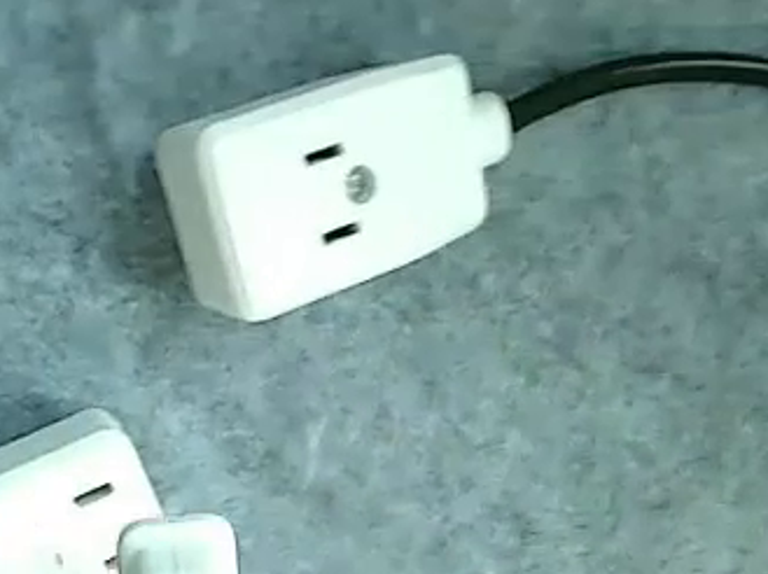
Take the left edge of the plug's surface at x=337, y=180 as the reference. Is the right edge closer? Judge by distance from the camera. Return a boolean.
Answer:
false
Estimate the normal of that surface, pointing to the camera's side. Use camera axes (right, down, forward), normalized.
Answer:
(0.51, 0.05, -0.86)
